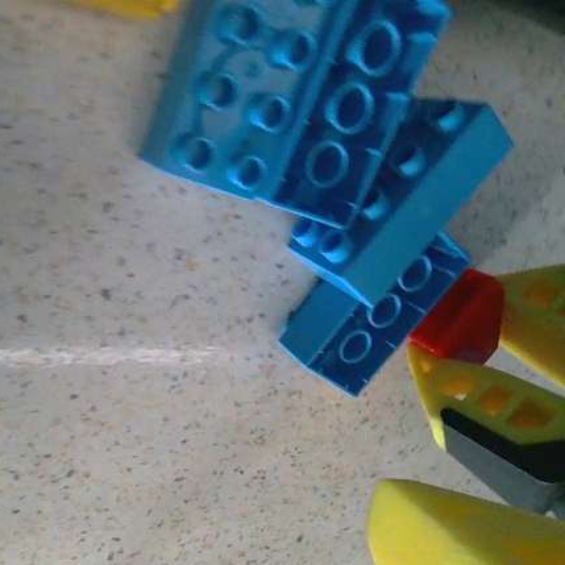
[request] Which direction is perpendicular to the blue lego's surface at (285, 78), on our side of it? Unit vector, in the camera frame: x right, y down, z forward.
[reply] [0.48, 0.35, -0.81]
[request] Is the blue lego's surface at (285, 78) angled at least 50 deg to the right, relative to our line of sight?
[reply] no
